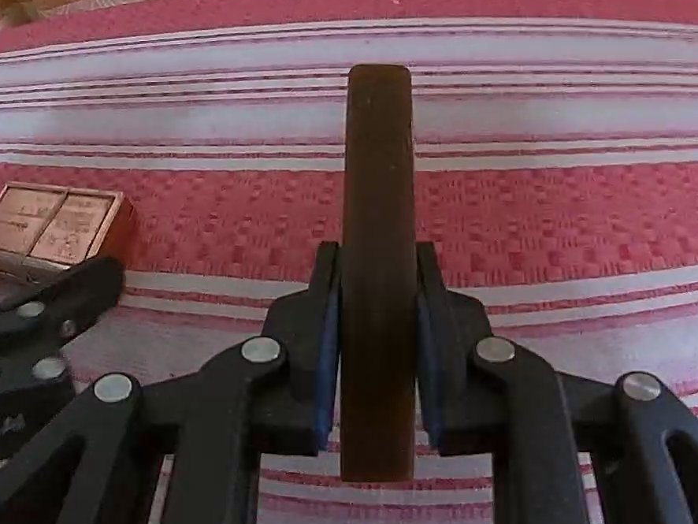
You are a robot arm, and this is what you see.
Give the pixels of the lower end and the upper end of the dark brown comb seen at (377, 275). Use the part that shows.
(374, 482) and (378, 64)
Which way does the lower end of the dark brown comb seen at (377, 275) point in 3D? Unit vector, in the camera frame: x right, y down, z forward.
[-0.02, 1.00, -0.08]
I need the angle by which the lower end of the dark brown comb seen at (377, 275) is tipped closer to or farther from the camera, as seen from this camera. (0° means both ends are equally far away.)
4 deg closer to the camera
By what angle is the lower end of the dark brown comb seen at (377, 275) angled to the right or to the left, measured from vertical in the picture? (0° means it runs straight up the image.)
1 deg to the left
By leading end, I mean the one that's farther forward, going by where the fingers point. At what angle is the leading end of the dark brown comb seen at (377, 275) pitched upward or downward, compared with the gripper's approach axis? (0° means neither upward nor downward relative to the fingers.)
55 deg upward
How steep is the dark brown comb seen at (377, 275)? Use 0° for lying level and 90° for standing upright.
26 deg
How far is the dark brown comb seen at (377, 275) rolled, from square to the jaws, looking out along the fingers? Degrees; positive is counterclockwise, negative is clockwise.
-1
